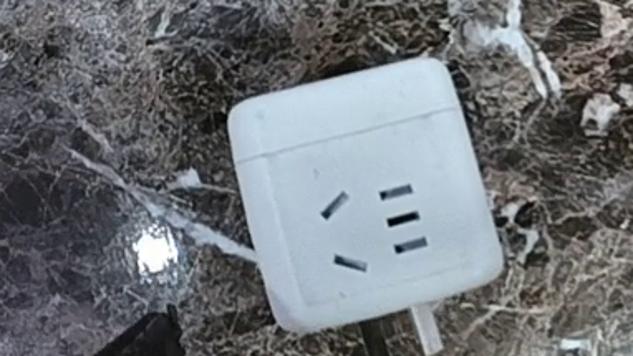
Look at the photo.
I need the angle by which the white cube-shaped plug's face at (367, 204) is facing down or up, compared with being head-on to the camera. 0 degrees
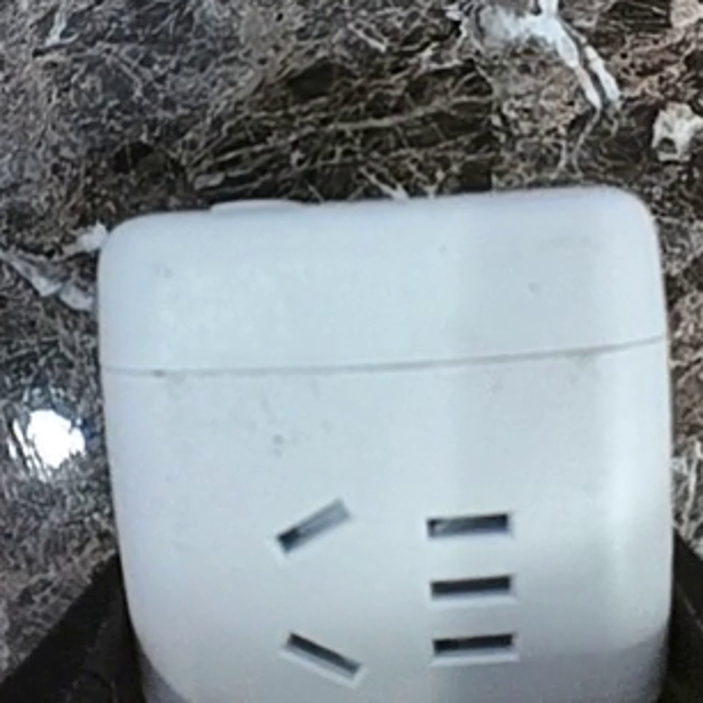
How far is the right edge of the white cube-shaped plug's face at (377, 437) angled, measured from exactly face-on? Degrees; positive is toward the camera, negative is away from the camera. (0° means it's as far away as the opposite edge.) 2
